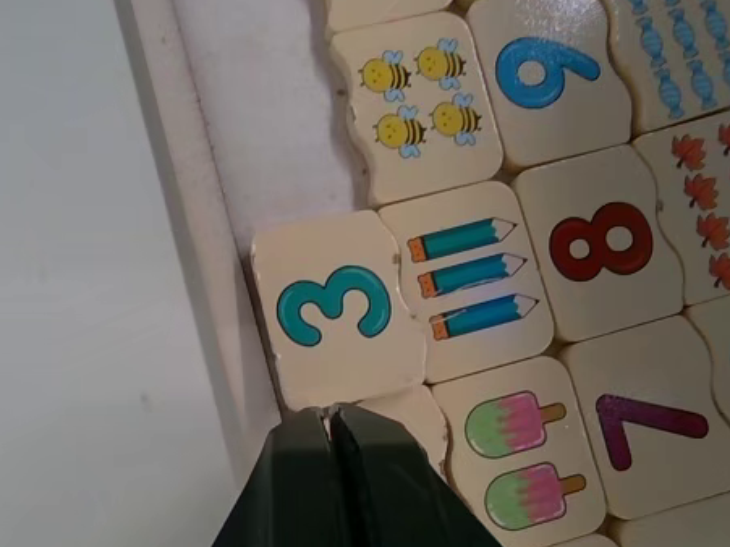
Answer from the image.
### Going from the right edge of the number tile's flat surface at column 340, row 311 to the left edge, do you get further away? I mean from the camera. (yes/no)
No

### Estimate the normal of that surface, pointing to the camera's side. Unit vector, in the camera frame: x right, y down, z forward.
x=0.21, y=-0.19, z=-0.96

